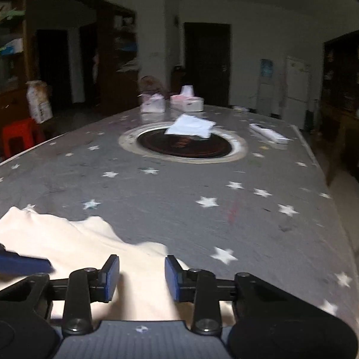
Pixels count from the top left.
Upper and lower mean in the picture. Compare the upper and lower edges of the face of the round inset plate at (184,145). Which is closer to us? The lower edge
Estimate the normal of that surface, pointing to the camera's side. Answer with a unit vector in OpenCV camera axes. (0.06, -0.88, -0.47)
